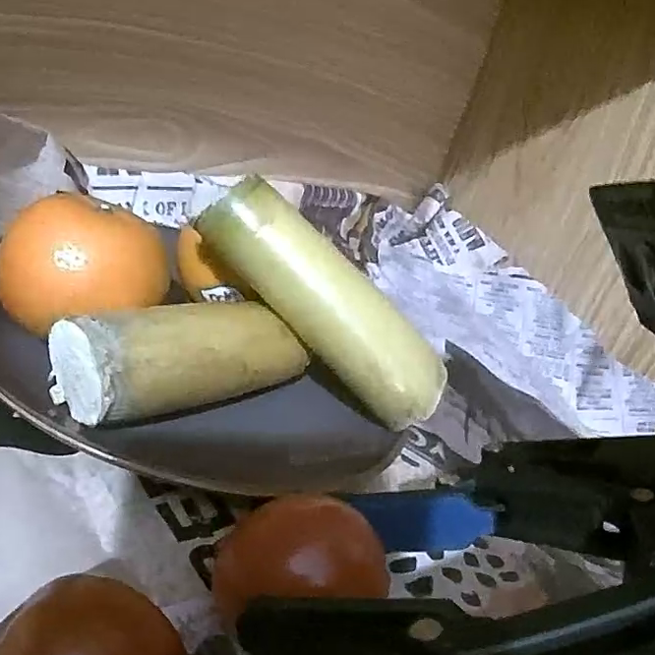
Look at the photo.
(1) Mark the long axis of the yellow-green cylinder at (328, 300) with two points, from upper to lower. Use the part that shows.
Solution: (215, 196) and (431, 413)
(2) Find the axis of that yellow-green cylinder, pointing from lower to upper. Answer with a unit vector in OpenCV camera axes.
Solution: [-0.70, -0.70, -0.10]
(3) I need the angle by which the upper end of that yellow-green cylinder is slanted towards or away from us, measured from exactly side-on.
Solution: 4 degrees towards
